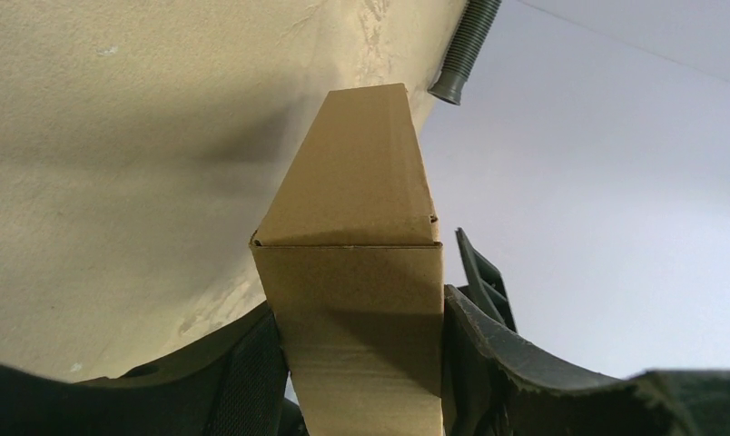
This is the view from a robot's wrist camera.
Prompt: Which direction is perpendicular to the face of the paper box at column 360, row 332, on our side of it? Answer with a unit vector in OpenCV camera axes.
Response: [-0.07, 0.49, -0.87]

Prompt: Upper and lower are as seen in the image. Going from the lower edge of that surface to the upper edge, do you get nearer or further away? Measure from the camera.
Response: nearer

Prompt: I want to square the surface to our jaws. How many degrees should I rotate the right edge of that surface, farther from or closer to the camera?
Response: turn it farther from the camera by 1 degree

